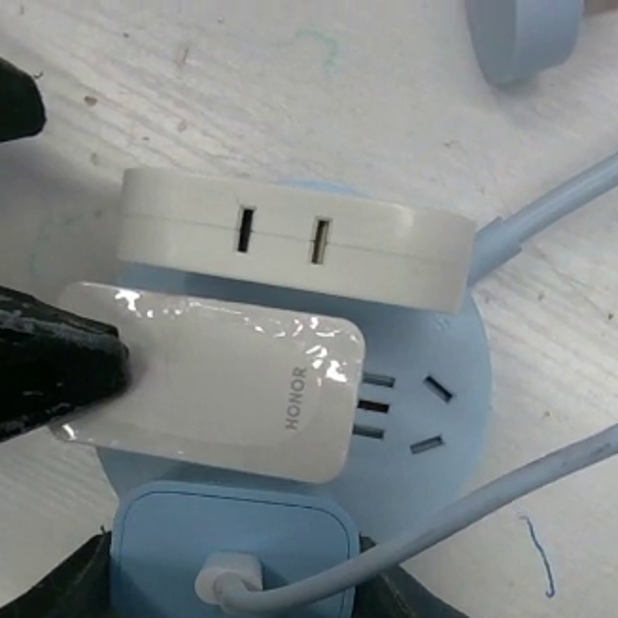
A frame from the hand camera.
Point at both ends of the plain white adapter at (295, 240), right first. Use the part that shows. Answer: (470, 271) and (120, 210)
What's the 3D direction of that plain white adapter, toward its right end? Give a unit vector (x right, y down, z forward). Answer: x=0.98, y=0.19, z=-0.08
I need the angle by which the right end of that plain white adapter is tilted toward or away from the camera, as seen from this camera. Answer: toward the camera by 7°
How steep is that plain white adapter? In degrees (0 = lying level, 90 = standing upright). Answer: 0°
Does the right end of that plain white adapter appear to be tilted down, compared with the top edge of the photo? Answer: yes
